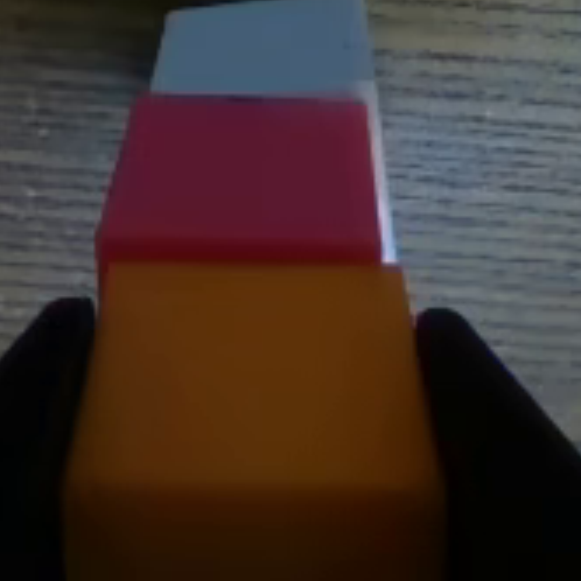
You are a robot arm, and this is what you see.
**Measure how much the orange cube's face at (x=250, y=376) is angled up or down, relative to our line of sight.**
Up by 48 degrees

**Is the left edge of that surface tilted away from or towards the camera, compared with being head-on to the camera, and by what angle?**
Towards by 1 degree

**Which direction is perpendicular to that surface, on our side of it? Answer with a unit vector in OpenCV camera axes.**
x=0.03, y=-0.78, z=-0.62

